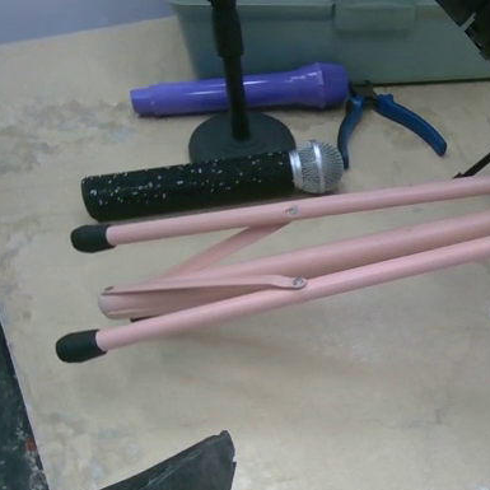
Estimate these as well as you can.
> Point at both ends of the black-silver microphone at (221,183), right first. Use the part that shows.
(343,164) and (85,204)
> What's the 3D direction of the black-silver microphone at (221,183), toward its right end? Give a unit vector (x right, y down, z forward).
[0.98, -0.19, -0.03]
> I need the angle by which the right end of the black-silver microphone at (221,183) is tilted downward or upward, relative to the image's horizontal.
9° upward
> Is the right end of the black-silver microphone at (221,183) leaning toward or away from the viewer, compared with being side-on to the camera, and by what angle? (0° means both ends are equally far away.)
3° toward the viewer
